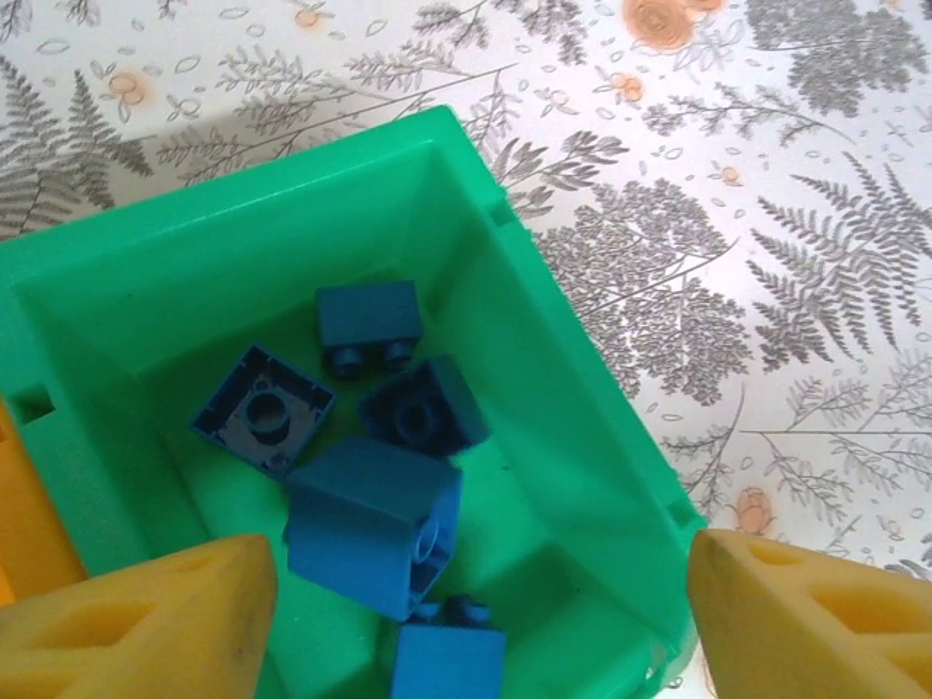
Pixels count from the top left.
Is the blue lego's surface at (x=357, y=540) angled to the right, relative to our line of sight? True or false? False
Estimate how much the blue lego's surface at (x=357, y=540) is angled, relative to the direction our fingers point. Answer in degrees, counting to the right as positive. -20
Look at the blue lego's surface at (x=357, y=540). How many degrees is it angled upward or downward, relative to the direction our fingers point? Upward by 21 degrees
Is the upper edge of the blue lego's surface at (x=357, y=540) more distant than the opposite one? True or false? False
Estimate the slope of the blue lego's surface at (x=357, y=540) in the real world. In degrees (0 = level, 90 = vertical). 40 degrees
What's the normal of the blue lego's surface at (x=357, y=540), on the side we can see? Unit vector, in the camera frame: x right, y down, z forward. [-0.33, 0.08, -0.94]
